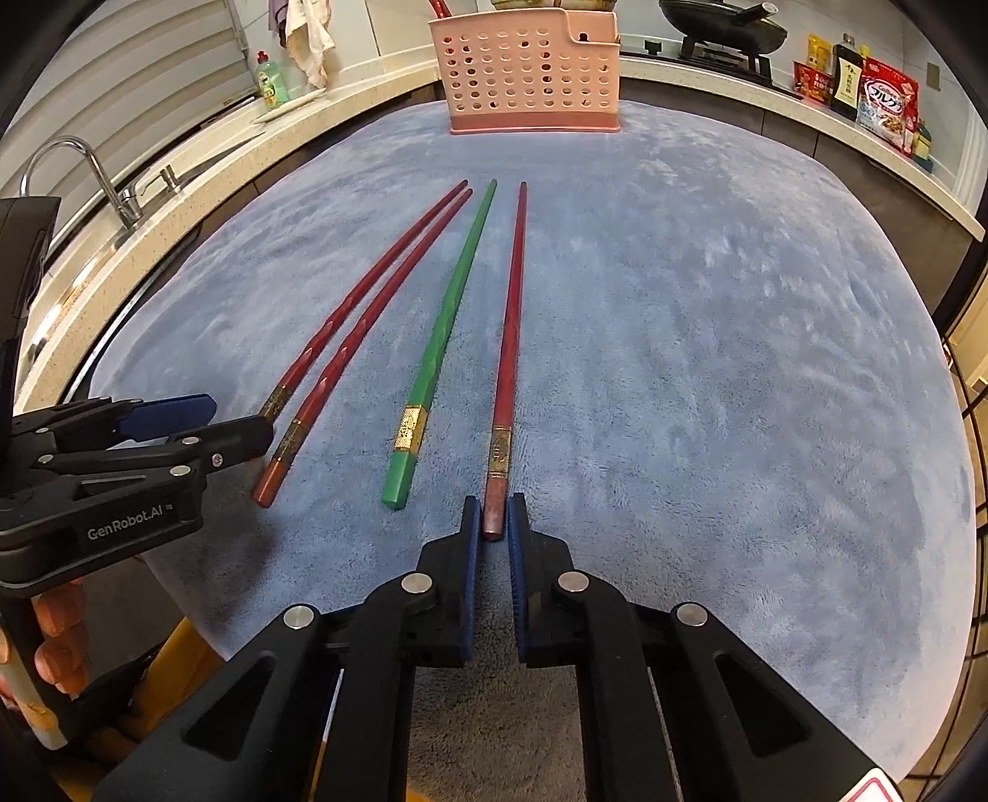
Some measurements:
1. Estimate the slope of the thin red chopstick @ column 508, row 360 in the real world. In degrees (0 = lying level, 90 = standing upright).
1 degree
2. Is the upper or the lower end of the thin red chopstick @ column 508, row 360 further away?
upper
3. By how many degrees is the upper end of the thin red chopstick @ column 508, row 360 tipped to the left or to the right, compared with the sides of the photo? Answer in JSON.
{"direction": "right", "degrees": 5}
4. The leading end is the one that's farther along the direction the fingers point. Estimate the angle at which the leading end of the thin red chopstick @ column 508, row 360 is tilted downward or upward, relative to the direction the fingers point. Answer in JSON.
{"direction": "up", "degrees": 44}
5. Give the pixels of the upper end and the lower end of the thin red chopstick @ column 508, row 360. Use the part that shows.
column 524, row 182 and column 491, row 540
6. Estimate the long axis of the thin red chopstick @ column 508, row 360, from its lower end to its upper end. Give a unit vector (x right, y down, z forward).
(0.09, -0.83, 0.54)
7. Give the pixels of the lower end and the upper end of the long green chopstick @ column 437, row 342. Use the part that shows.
column 391, row 508 and column 494, row 180
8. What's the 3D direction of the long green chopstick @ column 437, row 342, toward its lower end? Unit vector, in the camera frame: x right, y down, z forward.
(-0.14, 0.83, -0.54)
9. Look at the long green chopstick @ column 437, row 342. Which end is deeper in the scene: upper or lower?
upper
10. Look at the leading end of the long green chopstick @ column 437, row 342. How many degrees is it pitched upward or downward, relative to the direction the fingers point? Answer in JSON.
{"direction": "up", "degrees": 44}
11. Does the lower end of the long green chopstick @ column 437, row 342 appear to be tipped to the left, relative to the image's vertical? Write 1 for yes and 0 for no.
1
